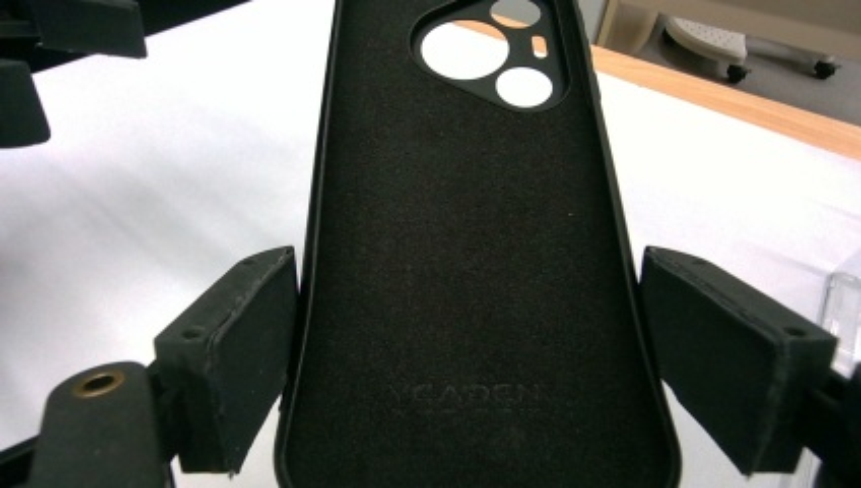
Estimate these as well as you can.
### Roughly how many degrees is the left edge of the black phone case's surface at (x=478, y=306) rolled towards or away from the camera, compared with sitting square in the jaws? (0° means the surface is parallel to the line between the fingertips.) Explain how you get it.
Normal (right, down, forward): (0.01, -0.37, -0.93)
Line between the fingertips: (1.00, 0.01, 0.01)
Result: 0°.

